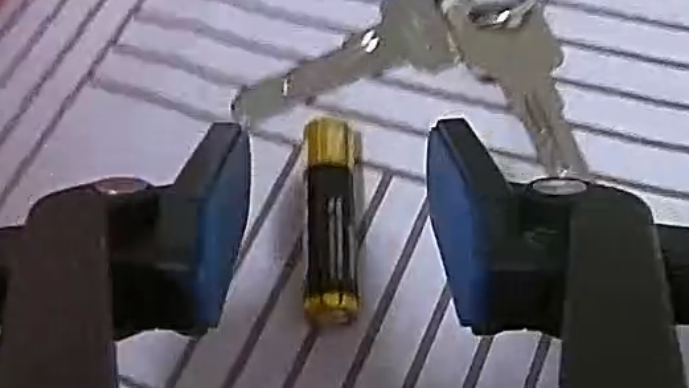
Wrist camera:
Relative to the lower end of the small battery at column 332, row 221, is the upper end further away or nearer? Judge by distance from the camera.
Further away

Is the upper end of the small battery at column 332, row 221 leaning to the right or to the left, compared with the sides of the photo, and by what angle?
0 deg

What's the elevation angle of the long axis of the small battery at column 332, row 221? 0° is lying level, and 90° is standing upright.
6 deg

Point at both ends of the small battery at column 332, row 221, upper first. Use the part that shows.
column 333, row 117 and column 332, row 325

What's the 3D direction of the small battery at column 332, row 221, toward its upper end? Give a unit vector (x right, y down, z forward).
x=0.00, y=-0.90, z=0.44

